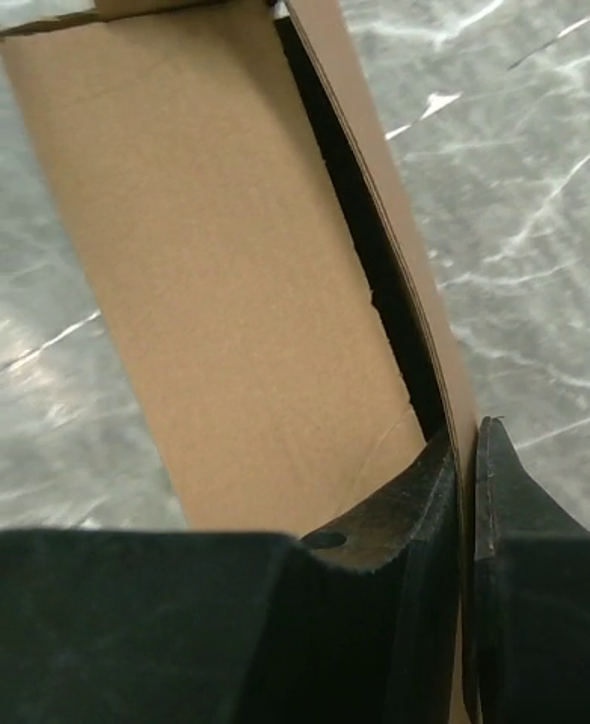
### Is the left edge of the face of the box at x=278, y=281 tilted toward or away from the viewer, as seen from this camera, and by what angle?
1 deg toward

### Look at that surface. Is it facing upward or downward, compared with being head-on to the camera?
up

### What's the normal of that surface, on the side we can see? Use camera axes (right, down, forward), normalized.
(0.03, -0.10, -0.99)

